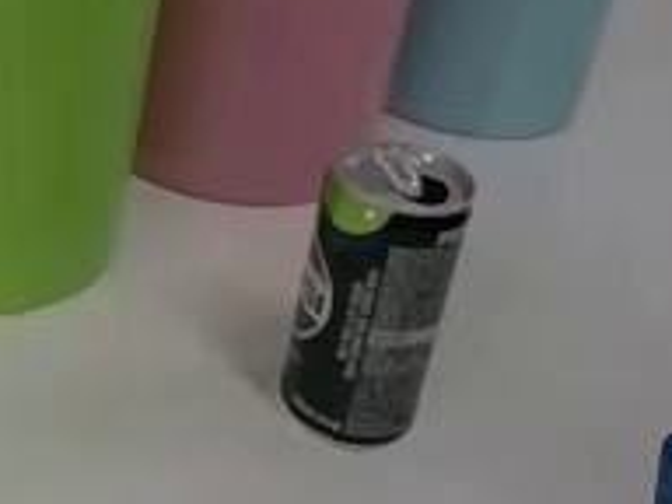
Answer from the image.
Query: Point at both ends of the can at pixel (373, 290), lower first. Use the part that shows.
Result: (342, 442) and (403, 142)
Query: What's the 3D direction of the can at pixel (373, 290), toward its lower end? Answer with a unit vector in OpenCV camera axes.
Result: [-0.16, 0.85, 0.50]
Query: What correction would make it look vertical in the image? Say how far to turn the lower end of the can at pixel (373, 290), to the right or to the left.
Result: Turn it 12° right
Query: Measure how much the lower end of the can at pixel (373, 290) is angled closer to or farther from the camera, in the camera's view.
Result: 32° farther
